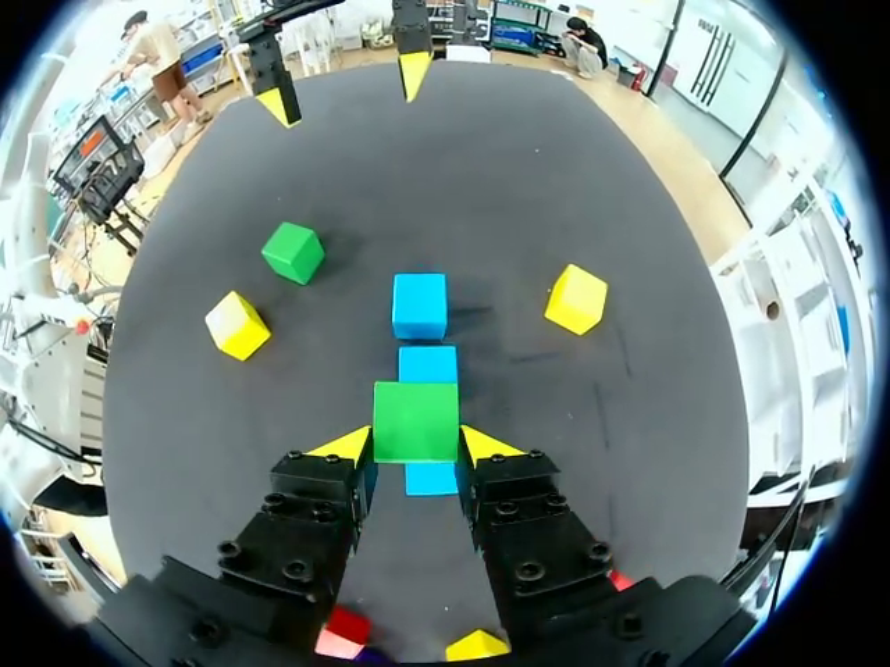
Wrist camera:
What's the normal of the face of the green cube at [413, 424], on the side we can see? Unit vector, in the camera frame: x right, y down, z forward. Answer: [0.06, -0.38, -0.92]
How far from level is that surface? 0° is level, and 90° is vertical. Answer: 3 degrees
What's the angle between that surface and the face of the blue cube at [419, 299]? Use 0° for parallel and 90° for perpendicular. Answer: 4 degrees
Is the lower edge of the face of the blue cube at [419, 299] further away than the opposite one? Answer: no
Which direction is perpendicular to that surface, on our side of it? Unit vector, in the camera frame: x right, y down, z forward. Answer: [0.06, -0.32, -0.95]
